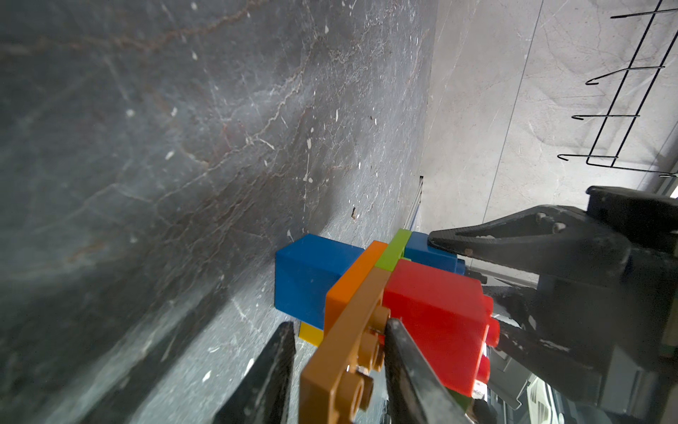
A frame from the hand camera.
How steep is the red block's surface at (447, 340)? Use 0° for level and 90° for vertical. 83°
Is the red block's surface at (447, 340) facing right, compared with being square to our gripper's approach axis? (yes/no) No
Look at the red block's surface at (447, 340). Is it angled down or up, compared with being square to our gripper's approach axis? Up
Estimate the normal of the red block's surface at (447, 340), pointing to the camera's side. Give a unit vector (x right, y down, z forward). (-0.30, 0.06, -0.95)
